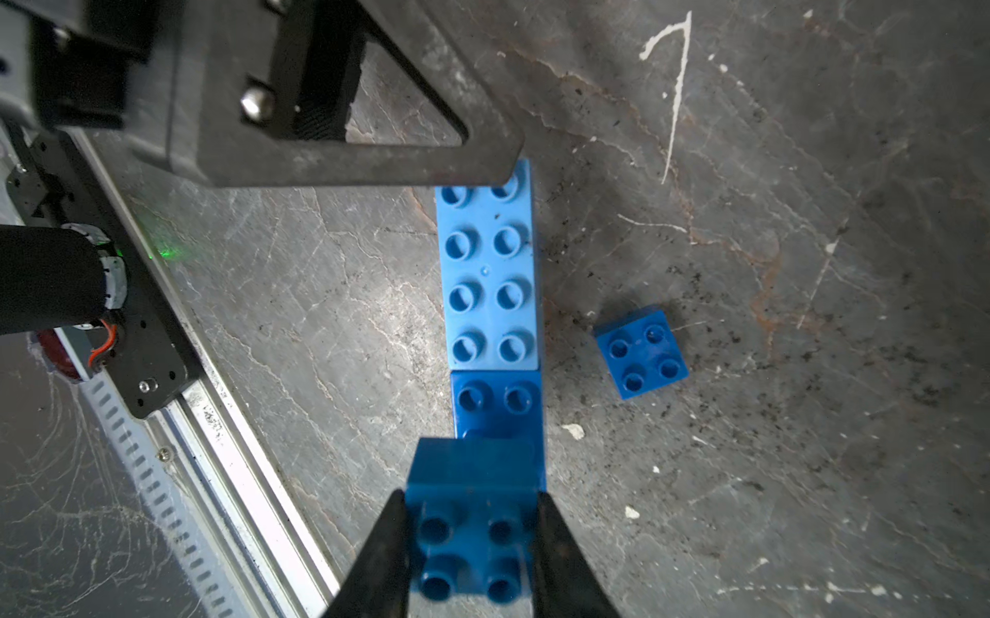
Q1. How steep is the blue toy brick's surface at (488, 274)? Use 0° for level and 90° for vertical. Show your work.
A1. Normal (right, down, forward): (-0.08, 0.10, -0.99)
Up: (-0.18, 0.13, -0.98)
Result: 6 degrees

